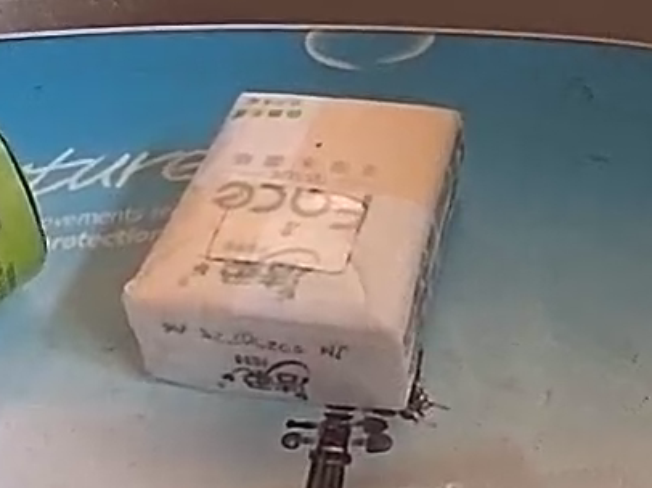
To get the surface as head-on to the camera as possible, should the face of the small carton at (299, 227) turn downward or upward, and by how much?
turn it 48 degrees down
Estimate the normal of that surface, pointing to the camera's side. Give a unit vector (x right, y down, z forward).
x=-0.07, y=-0.73, z=-0.68
